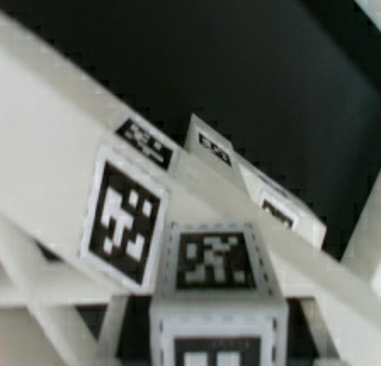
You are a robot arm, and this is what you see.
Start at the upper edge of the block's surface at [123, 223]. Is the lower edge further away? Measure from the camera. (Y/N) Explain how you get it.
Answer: Normal (right, down, forward): [-0.02, 0.25, -0.97]
Result: Y
